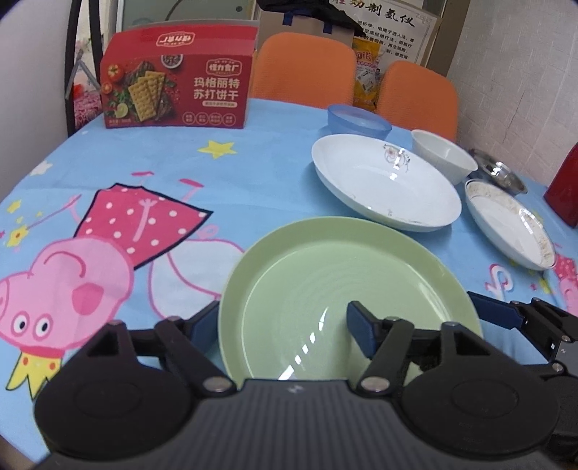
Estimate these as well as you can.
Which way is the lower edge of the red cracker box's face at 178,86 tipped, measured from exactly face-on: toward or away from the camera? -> Away
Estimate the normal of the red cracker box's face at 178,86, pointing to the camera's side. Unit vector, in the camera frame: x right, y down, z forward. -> x=0.07, y=0.68, z=-0.73
